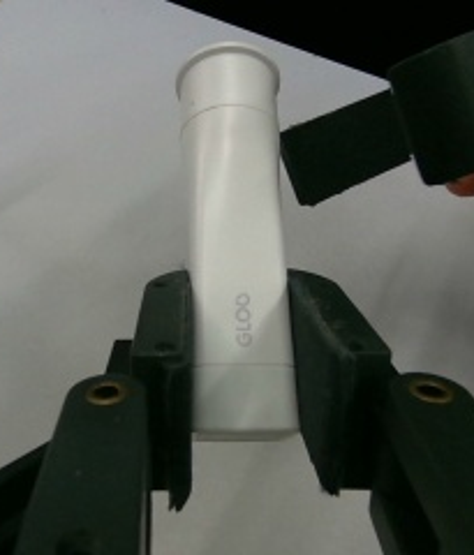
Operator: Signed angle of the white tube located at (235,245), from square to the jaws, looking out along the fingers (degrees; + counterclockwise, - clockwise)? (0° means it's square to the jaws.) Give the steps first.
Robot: Ends: upper (225,42); lower (244,438)
Axis, lower to upper (right, down, forward): [-0.04, -0.93, 0.35]
Fingers: [-0.08, -0.30, 0.95]
Result: 1
